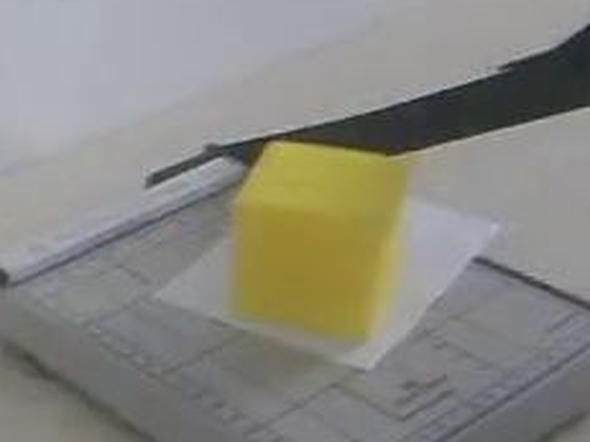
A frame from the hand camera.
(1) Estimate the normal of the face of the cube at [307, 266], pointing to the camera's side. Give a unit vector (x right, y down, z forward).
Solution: (-0.35, 0.37, -0.86)
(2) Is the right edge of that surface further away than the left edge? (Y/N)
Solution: N
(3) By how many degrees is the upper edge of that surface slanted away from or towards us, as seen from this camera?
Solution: towards us by 25 degrees
